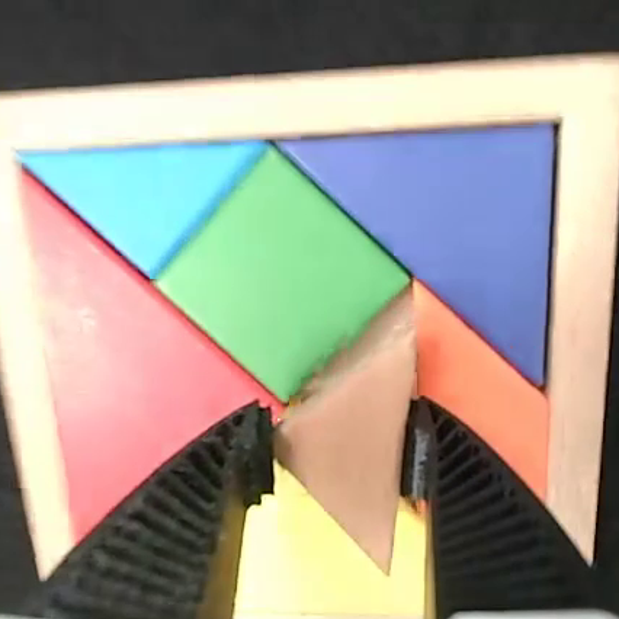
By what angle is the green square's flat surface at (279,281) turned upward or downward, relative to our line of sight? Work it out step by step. Normal (right, down, forward): x=-0.16, y=0.20, z=-0.97
Result: down by 10 degrees
